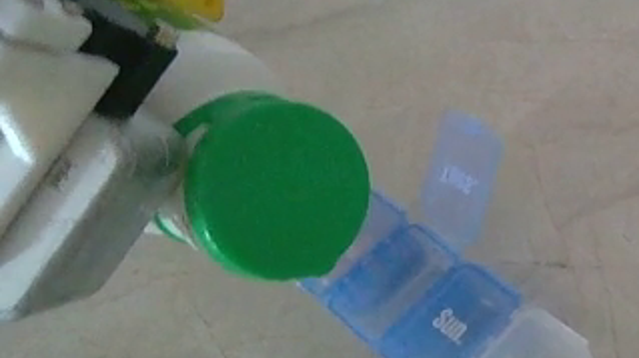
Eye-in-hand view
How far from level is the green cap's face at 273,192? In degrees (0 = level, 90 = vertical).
73 degrees.
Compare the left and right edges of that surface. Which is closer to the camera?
The left edge.
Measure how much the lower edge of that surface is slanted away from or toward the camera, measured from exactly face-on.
Away from the camera by 6 degrees.
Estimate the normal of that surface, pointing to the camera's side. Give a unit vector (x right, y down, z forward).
[0.49, 0.08, -0.87]
